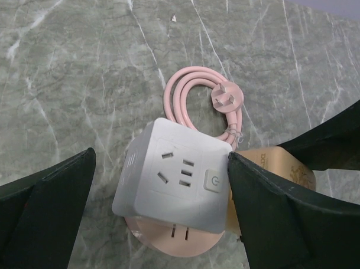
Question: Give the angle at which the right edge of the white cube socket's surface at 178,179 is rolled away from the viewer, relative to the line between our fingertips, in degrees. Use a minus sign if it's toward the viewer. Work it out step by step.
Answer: Normal (right, down, forward): [0.45, -0.28, -0.85]
Line between the fingertips: [1.00, 0.01, 0.04]
Result: 24

